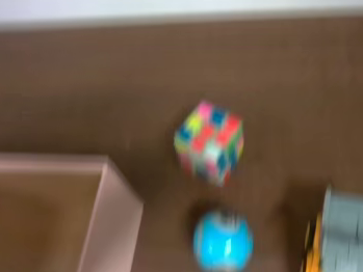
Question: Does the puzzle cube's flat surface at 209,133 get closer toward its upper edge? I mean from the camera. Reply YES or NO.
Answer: NO

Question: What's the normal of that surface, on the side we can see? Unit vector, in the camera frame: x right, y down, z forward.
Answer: (-0.19, -0.52, -0.83)

